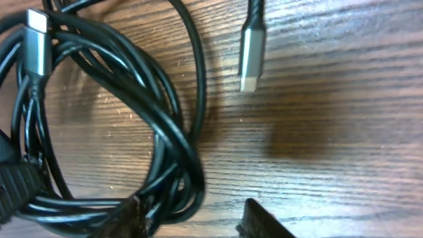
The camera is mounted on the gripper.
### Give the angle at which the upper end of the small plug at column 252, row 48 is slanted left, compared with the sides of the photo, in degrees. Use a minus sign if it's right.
-5

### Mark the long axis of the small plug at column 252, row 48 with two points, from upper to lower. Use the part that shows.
column 256, row 0 and column 248, row 91

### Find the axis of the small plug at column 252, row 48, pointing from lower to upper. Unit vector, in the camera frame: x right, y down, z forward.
x=0.05, y=-0.97, z=-0.25

